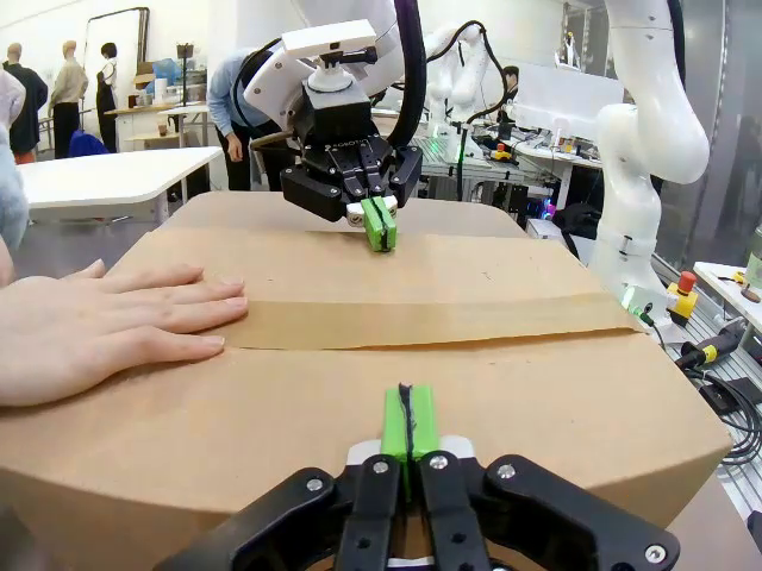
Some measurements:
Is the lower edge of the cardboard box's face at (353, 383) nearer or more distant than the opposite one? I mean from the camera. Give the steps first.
Normal (right, down, forward): [0.06, -0.90, -0.42]
Result: Nearer
